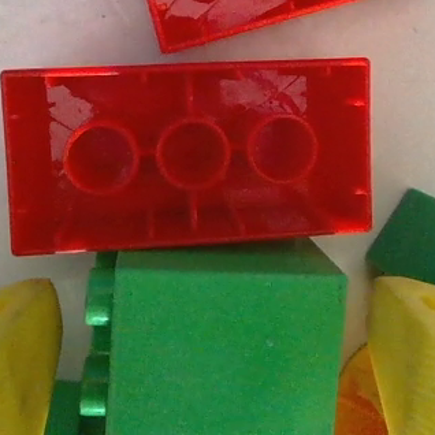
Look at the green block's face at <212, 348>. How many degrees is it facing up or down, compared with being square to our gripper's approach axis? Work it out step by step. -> Normal (right, down, forward): (0.13, 0.26, -0.96)
Fingers: (-0.01, -0.61, 0.79)
Result: 22° up.
